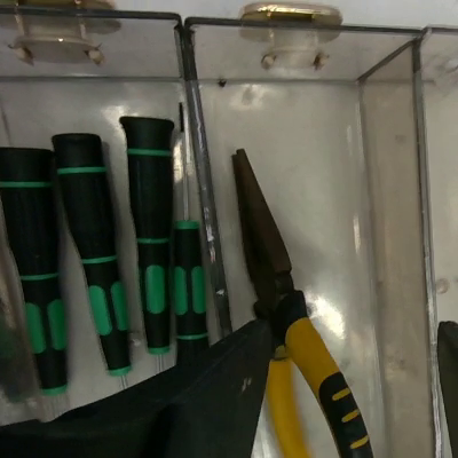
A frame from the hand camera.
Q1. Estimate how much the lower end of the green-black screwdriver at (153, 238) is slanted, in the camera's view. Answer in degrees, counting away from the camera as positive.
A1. 6

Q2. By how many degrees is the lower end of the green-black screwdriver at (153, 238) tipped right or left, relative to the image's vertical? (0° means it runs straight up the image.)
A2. right by 3 deg

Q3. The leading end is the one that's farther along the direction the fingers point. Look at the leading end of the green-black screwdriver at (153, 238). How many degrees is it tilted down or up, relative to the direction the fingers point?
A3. up by 50 deg

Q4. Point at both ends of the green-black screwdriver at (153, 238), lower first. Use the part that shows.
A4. (159, 354) and (147, 117)

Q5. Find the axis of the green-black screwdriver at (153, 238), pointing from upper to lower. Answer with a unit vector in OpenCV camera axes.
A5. [0.00, 1.00, 0.07]

